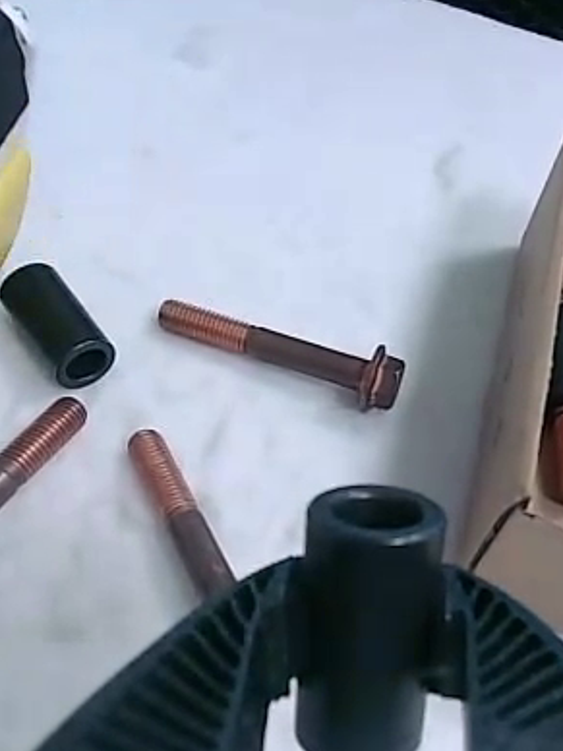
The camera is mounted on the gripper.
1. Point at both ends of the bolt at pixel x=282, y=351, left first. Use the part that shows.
x=160, y=311 and x=399, y=388
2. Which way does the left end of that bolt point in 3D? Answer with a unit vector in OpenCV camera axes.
[-0.94, -0.30, 0.19]
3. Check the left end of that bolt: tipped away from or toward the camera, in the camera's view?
away from the camera
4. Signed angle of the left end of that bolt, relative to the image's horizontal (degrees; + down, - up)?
-18
